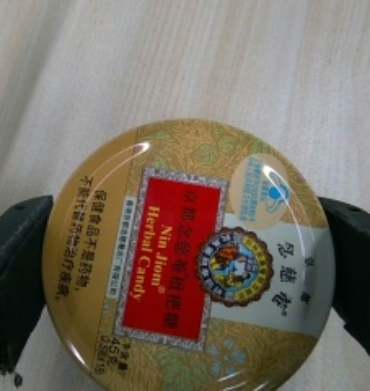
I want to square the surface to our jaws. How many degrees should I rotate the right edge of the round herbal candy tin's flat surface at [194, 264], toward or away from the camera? turn it 1 degree away from the camera
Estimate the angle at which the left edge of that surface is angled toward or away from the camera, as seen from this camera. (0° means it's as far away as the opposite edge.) 6 degrees toward
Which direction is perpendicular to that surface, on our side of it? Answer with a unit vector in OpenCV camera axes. (0.07, -0.19, -0.98)
